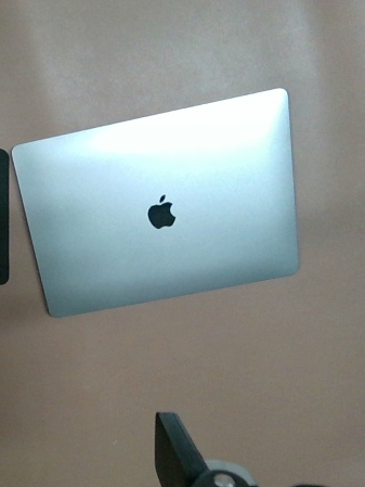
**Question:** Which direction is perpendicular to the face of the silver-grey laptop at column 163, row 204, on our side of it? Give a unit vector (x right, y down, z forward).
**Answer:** (0.24, 0.22, -0.95)

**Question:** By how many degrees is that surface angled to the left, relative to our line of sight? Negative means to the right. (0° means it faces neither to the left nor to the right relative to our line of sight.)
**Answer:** -11

